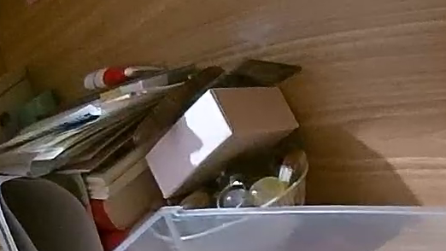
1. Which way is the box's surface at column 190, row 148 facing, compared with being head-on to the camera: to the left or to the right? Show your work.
Normal (right, down, forward): [-0.63, 0.10, -0.77]
Result: to the left
